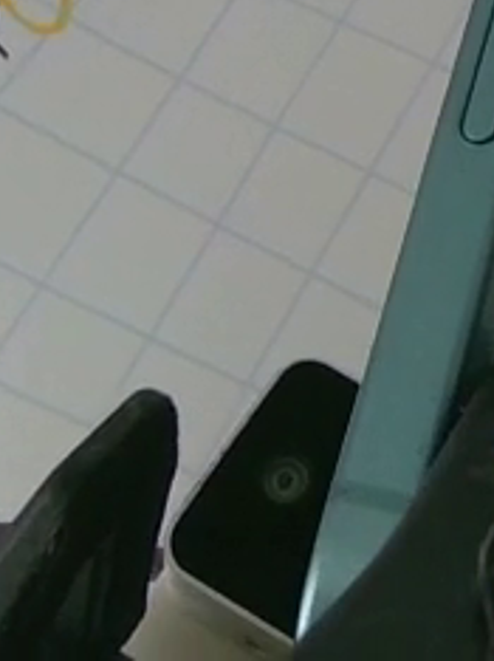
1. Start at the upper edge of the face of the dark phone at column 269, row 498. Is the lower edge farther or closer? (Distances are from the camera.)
Closer
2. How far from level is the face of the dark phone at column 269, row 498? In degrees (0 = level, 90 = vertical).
86°
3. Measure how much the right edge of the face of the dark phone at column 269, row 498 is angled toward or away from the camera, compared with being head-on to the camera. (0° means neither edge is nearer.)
Away from the camera by 8°
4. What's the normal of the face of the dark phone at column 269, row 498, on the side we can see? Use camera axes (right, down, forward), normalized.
[0.11, -0.29, -0.95]
